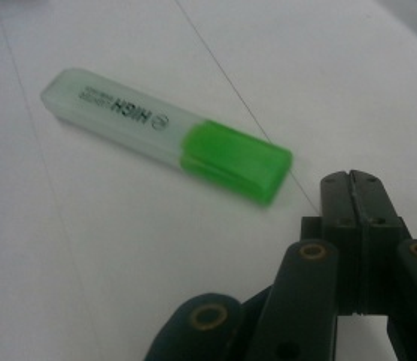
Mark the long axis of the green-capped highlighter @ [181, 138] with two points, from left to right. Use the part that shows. [46, 83] and [284, 179]
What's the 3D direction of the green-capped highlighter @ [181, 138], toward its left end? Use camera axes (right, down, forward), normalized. (-0.79, -0.36, 0.50)
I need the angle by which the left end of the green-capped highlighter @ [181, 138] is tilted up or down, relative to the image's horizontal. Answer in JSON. {"direction": "up", "degrees": 22}
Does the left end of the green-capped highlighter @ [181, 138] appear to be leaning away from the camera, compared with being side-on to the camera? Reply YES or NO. YES
